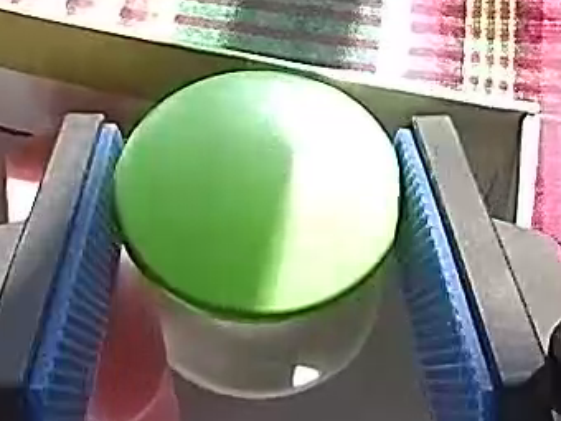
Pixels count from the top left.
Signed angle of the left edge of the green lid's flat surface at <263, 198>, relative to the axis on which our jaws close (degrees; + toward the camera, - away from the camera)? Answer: -1
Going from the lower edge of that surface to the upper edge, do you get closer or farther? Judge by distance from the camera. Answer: farther
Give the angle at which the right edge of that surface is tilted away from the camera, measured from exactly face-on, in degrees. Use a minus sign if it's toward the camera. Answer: 1
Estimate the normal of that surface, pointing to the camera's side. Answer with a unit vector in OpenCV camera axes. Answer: [0.02, -0.43, -0.90]
